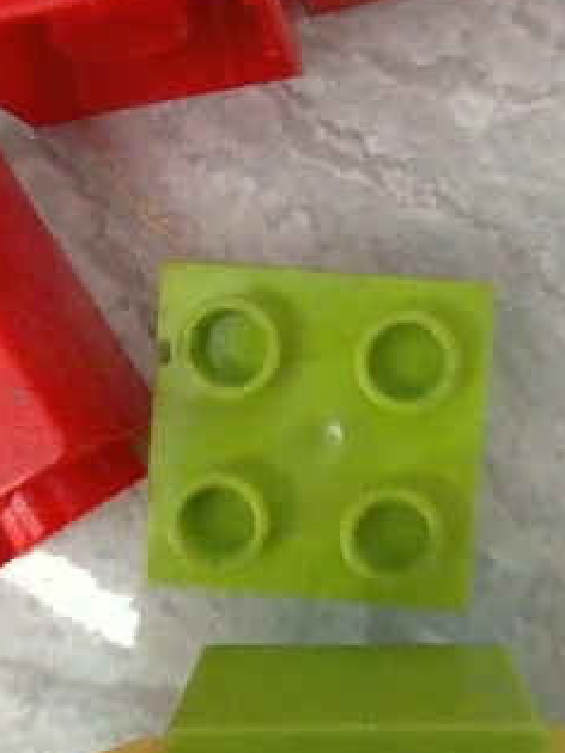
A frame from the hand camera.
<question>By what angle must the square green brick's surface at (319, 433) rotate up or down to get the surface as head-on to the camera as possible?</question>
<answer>Turn it up by 3 degrees.</answer>
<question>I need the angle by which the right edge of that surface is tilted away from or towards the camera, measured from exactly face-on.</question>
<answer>Towards the camera by 4 degrees.</answer>
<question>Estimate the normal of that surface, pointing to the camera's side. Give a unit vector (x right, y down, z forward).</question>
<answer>[-0.10, 0.00, -0.99]</answer>
